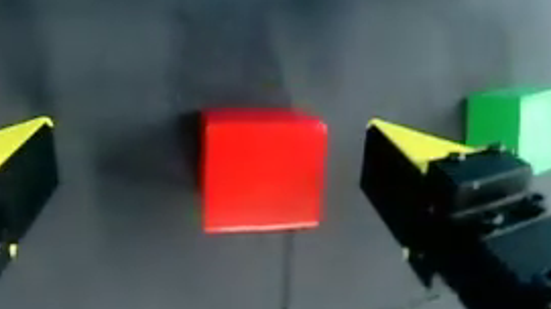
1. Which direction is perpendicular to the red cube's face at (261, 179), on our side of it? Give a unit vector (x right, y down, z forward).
[0.24, 0.21, -0.95]
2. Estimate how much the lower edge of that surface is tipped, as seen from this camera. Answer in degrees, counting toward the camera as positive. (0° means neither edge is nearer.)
-16
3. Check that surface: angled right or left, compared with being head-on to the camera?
right
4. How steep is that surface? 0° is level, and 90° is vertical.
1 degree
